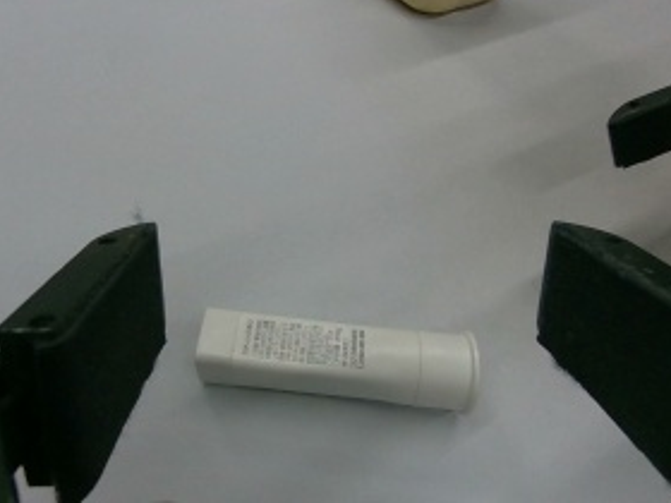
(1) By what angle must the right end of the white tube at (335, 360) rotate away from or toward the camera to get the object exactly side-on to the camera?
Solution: Turn it toward the camera by 2°.
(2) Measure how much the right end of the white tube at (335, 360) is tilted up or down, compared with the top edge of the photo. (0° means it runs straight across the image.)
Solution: Down by 7°.
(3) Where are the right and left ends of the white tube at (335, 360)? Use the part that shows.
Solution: (478, 376) and (197, 344)
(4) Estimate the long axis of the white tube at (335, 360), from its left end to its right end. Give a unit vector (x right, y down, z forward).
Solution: (0.99, 0.10, 0.01)
